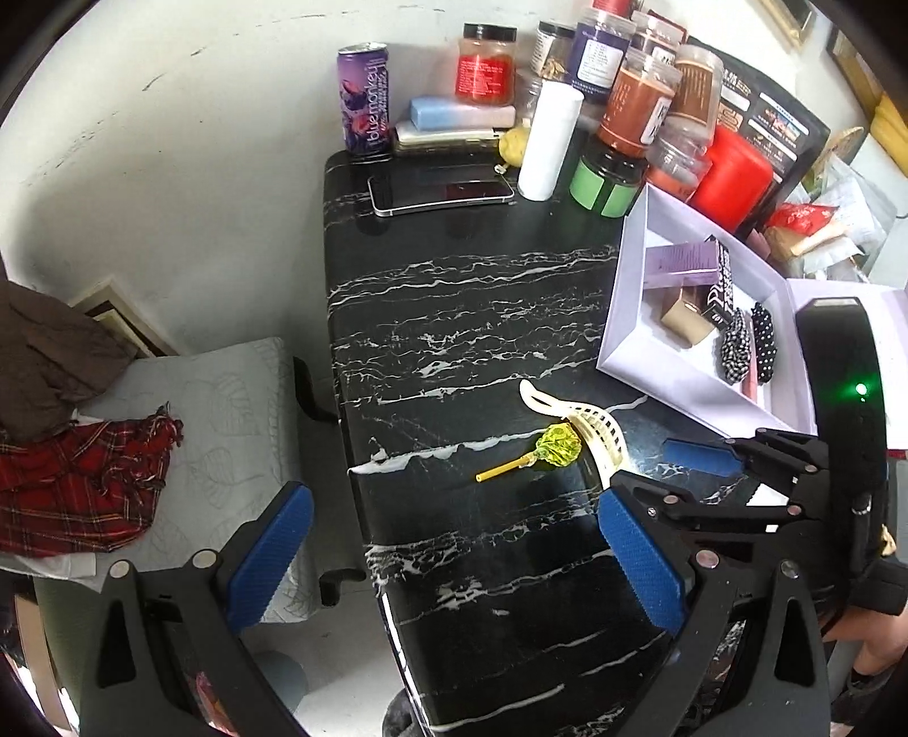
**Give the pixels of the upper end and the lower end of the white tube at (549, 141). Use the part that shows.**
(566, 84) and (532, 200)

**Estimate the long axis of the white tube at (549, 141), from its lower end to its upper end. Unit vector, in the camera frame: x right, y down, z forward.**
[0.07, -0.43, -0.90]

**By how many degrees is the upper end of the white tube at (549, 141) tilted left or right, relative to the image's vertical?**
16° right

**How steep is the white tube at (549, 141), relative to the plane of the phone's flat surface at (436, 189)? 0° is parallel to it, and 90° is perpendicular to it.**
89°

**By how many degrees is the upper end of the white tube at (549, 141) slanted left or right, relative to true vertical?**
0°

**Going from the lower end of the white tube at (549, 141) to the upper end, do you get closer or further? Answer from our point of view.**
closer

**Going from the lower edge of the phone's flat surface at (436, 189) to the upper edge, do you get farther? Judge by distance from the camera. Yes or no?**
yes

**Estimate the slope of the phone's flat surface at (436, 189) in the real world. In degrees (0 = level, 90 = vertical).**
1°

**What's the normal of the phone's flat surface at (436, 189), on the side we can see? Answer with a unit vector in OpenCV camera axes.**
[0.07, -0.45, -0.89]

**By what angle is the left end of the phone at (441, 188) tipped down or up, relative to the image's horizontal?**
6° down

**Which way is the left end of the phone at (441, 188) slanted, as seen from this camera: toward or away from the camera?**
toward

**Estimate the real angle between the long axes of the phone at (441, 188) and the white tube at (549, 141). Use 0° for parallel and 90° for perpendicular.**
90°

